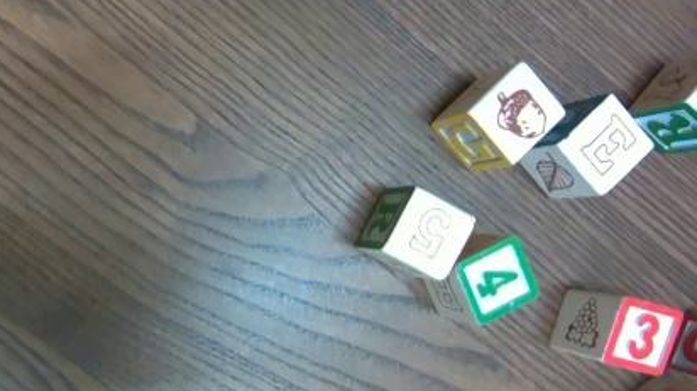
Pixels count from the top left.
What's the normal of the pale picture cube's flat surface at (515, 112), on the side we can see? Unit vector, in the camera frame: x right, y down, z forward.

(0.37, -0.06, -0.93)

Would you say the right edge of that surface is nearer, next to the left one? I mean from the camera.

no

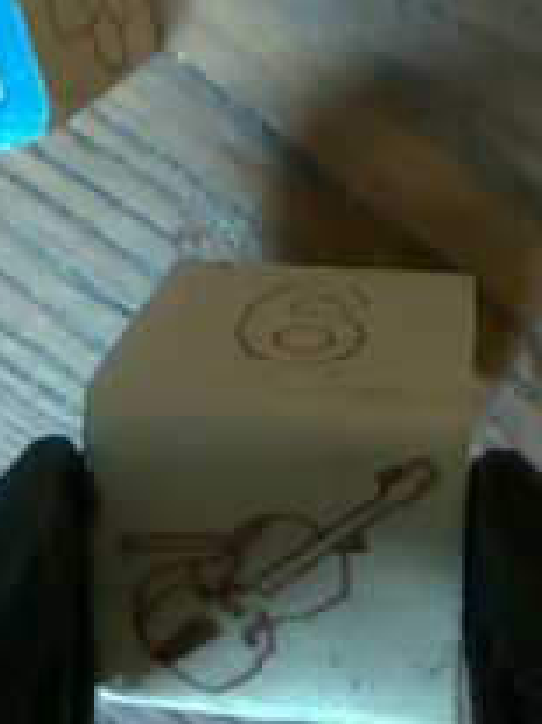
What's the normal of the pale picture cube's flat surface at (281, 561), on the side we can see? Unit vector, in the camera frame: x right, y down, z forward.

(-0.09, 0.37, -0.92)

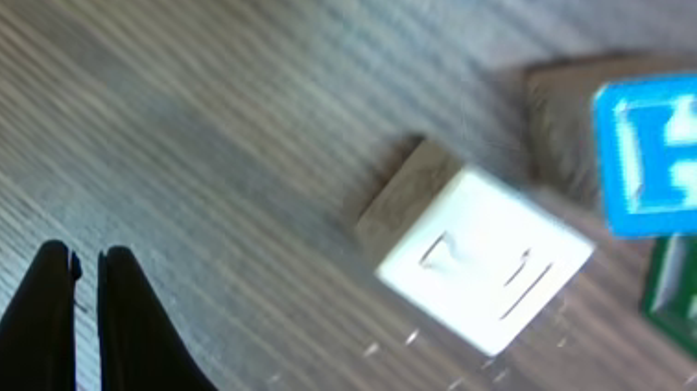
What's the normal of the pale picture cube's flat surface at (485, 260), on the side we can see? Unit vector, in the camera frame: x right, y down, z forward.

(0.14, 0.31, -0.94)

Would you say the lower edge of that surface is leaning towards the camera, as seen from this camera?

no

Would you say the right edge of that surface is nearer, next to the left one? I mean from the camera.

no

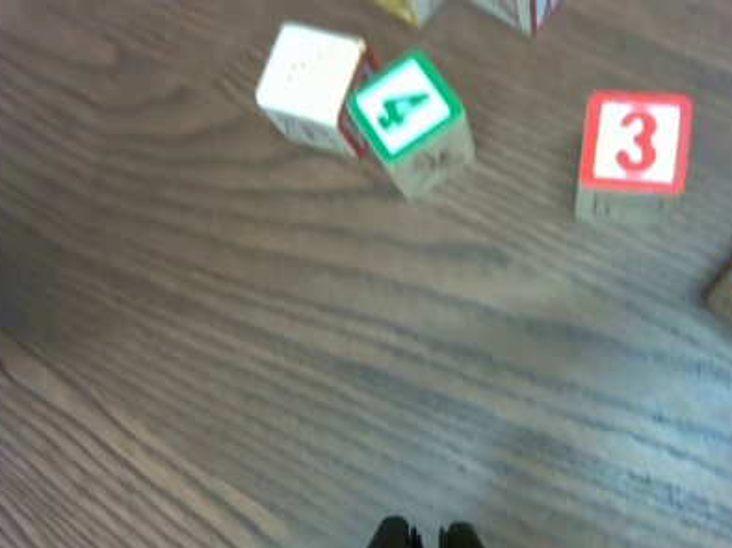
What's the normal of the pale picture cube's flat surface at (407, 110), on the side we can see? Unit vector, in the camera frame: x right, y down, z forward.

(-0.29, -0.23, -0.93)

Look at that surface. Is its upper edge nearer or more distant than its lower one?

more distant

